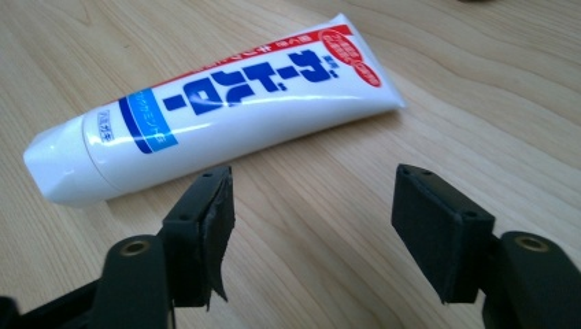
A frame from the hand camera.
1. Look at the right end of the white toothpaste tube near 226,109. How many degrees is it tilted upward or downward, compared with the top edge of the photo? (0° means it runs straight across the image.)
up by 21 degrees
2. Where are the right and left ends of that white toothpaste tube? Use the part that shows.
391,47 and 35,181
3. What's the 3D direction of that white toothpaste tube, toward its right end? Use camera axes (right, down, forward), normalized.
(0.93, -0.37, 0.07)
